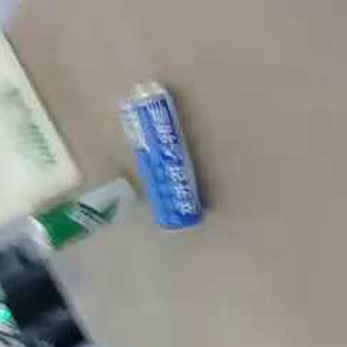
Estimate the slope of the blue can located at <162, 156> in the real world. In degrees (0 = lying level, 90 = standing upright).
2°.

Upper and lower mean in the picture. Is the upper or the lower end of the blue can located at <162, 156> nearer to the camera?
Upper.

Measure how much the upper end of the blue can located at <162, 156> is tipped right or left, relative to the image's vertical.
17° left.

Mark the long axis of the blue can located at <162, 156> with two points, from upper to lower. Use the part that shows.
<139, 84> and <182, 229>

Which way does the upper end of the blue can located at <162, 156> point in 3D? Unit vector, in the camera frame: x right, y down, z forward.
x=-0.25, y=-0.93, z=-0.26

